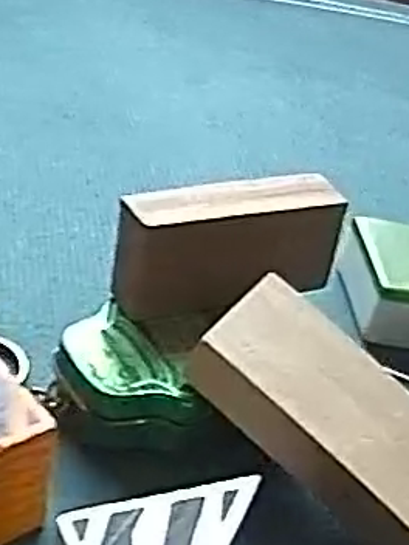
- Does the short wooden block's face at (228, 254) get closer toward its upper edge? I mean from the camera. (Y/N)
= Y
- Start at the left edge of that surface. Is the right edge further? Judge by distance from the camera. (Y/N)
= Y
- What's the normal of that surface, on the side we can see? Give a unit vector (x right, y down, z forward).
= [0.51, 0.50, -0.70]
